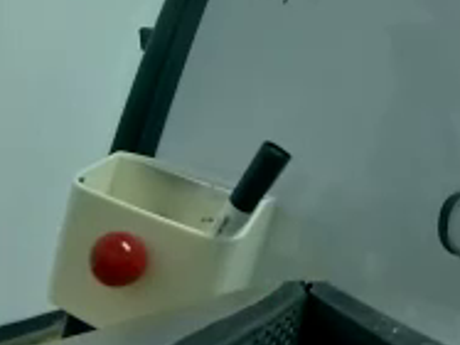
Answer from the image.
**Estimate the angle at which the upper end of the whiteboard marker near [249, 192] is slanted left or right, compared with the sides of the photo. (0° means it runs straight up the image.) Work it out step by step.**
Ends: upper [278, 146]; lower [220, 238]
Result: right by 32°

